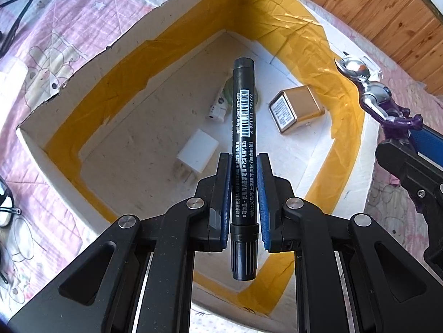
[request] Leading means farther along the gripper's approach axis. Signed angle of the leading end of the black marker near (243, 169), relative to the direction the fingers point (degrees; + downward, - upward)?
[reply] -52
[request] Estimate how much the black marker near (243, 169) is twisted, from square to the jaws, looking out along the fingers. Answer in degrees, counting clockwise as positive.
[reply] 0
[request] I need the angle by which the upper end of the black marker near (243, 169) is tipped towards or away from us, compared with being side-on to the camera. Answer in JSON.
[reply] {"direction": "away", "degrees": 7}
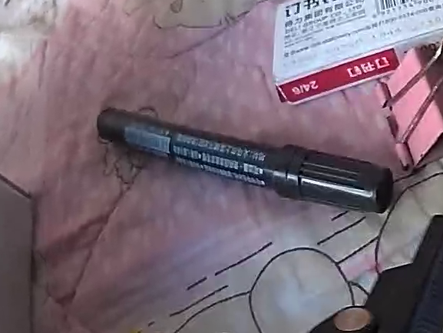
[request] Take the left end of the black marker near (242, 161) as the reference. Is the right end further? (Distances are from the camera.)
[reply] Nope
